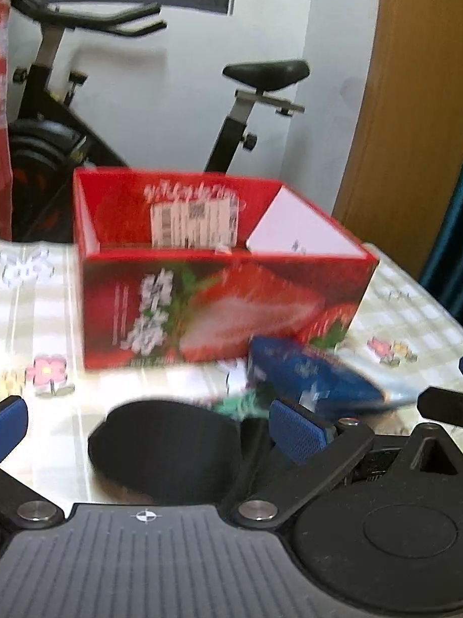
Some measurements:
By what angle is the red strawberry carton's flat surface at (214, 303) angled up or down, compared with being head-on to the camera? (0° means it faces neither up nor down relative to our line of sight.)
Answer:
39 deg down
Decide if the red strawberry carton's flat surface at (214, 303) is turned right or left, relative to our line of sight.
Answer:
right
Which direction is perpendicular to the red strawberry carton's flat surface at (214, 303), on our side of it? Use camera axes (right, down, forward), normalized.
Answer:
(0.35, 0.61, -0.71)
